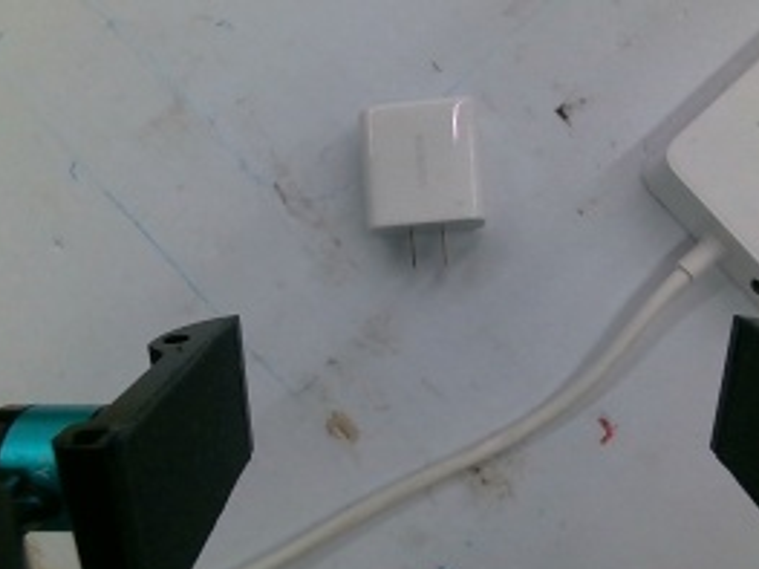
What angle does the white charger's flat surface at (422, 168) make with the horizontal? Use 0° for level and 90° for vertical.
1°
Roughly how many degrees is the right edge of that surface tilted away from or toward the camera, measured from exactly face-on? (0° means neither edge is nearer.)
5° toward
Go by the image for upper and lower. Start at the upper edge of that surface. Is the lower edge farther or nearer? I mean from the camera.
nearer
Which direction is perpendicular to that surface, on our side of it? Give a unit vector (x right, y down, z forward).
(-0.15, -0.11, -0.98)
